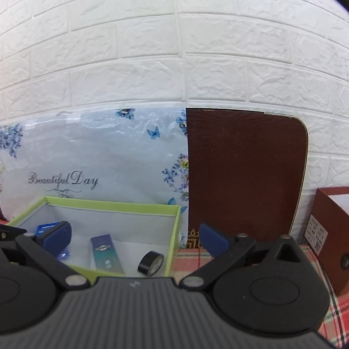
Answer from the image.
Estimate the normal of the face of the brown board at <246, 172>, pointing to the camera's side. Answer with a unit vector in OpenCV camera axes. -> [-0.07, 0.30, -0.95]
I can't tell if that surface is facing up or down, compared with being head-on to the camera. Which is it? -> down
